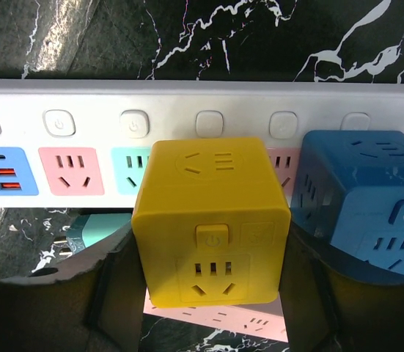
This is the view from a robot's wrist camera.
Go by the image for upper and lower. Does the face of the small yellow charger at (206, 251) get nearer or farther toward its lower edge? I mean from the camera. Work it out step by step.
Normal (right, down, forward): [0.01, 0.47, -0.88]
Result: Farther.
